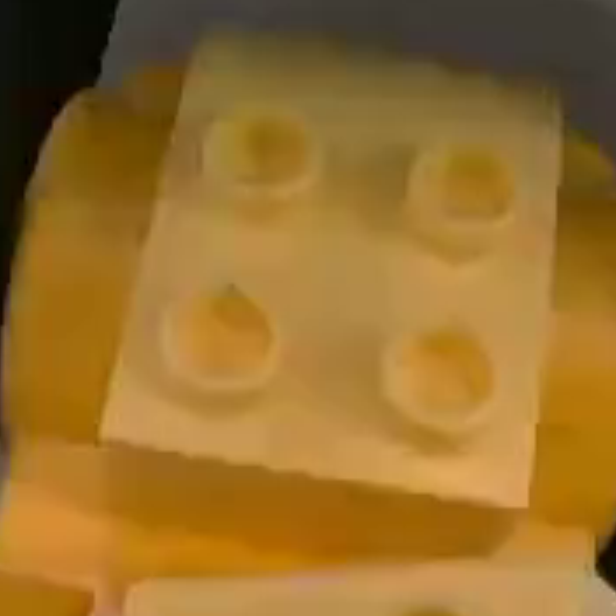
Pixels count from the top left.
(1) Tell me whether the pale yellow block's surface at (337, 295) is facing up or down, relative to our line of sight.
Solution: Up.
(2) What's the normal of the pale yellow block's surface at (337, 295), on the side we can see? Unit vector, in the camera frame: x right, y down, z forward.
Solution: (0.02, -0.40, -0.92)
